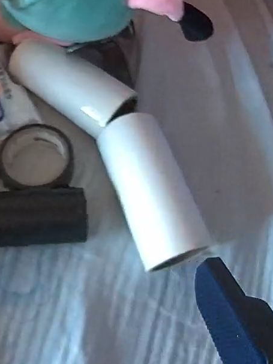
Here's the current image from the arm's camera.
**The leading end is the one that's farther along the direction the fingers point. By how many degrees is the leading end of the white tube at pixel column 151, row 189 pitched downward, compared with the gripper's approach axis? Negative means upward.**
-48

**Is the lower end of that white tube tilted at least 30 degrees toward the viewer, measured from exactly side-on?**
no

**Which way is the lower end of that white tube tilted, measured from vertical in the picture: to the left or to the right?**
right

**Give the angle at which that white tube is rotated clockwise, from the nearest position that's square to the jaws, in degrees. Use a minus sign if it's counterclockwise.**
-23

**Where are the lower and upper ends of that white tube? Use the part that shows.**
column 180, row 262 and column 120, row 117

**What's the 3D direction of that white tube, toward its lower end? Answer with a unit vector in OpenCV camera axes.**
(0.36, 0.87, -0.34)

